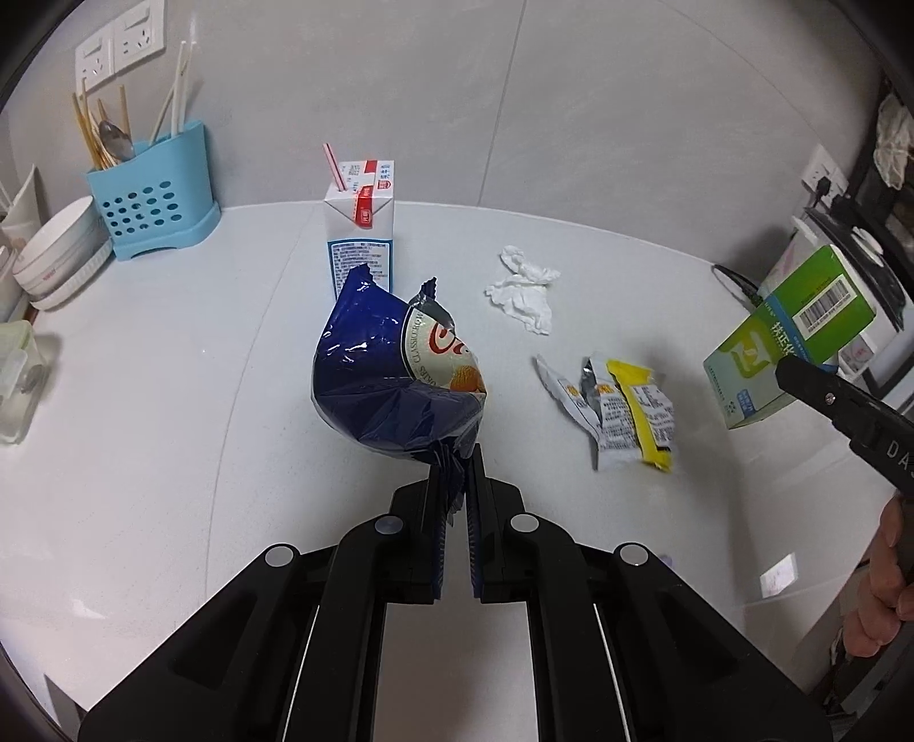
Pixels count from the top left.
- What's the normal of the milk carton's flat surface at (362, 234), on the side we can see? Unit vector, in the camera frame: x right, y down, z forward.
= [0.12, 0.82, -0.56]
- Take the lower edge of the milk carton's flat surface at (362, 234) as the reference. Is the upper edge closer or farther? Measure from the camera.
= closer
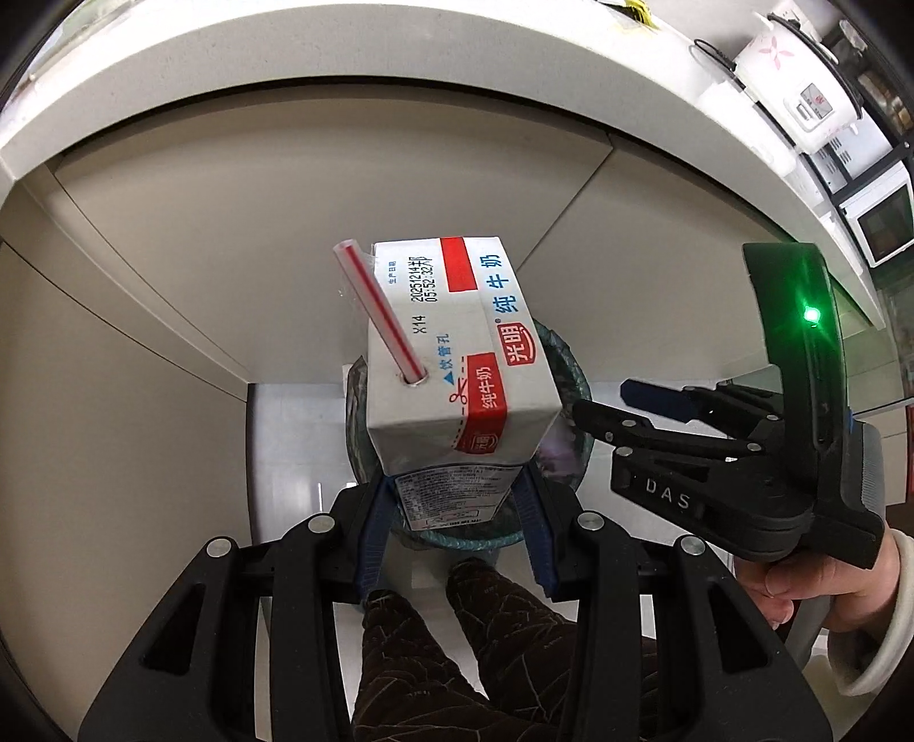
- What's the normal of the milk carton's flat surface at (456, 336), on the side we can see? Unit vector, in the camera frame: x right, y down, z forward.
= [0.04, -0.56, -0.83]
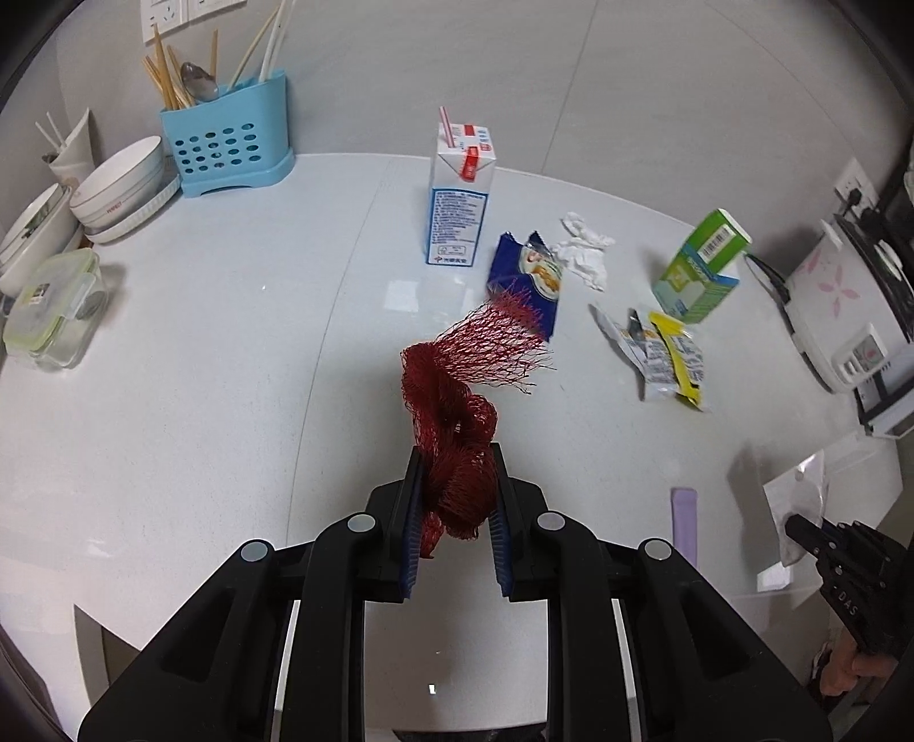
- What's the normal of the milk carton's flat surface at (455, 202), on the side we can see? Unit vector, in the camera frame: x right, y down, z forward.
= [0.04, 0.87, -0.50]
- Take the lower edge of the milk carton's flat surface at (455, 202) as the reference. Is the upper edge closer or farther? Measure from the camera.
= closer
